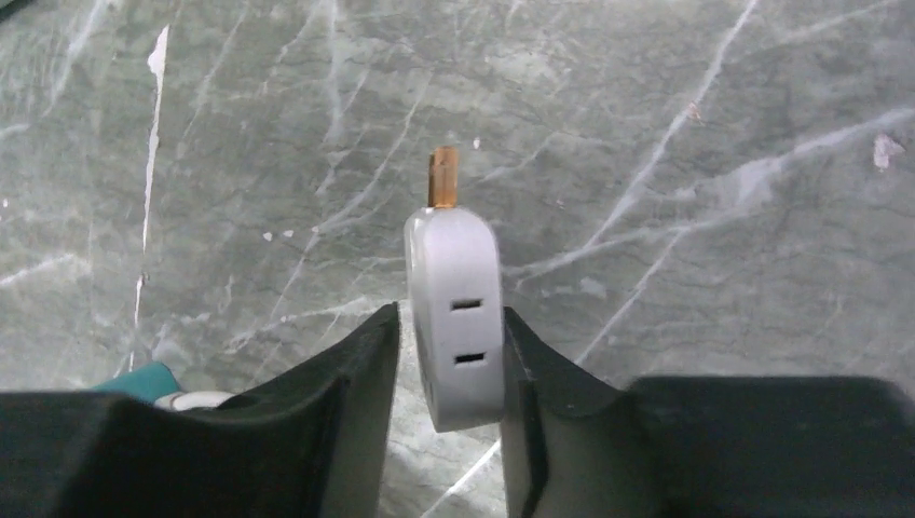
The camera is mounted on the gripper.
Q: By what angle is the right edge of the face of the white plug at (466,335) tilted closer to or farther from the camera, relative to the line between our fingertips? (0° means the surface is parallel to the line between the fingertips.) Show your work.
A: Normal (right, down, forward): (0.09, -0.03, -1.00)
Line between the fingertips: (1.00, 0.00, -0.02)
Result: 7° farther
